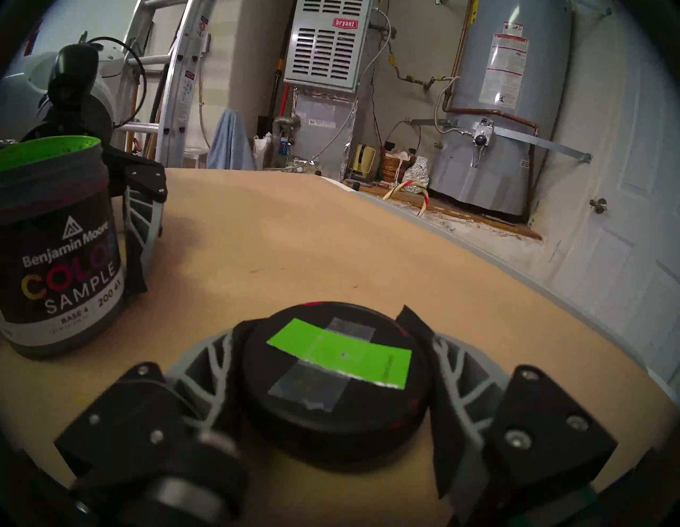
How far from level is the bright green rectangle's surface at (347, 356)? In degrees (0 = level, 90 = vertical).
9°
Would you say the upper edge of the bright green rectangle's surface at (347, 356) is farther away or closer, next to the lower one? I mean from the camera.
farther away
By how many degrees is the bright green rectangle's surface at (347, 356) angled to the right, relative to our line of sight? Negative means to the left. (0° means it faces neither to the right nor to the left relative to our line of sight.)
7
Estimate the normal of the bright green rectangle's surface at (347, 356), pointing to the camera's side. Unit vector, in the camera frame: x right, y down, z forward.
x=0.07, y=-0.91, z=-0.41
